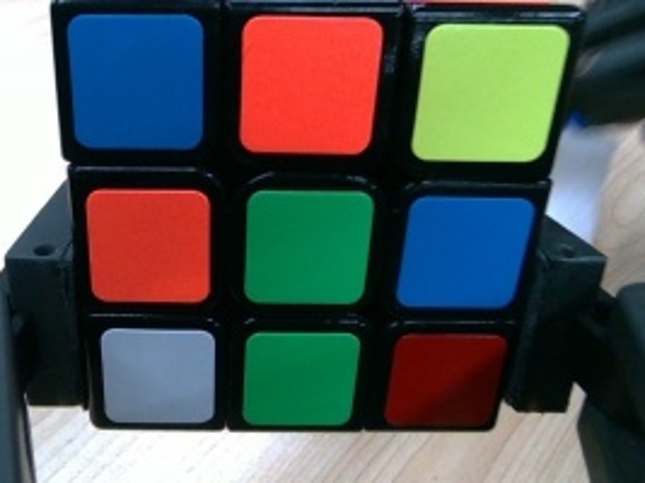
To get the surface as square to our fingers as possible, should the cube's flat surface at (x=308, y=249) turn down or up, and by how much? Turn it 3° up
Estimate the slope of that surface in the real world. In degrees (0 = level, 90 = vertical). 65°
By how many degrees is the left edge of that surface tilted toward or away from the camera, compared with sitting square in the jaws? 3° away from the camera
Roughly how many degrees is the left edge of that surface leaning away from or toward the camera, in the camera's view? 6° toward the camera
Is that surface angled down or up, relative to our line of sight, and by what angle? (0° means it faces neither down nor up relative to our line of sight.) 27° down
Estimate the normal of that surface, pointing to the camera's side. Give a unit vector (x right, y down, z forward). [0.11, 0.43, -0.89]
